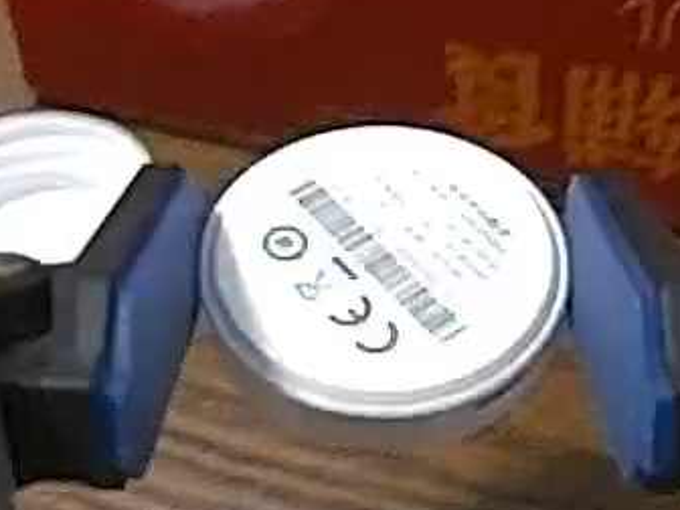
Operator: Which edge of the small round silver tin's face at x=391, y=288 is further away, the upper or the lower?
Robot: the upper edge
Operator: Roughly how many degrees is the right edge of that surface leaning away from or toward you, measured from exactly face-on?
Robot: 5 degrees away from me
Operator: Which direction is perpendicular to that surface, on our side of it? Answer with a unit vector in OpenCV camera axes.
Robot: [0.04, -0.70, -0.71]
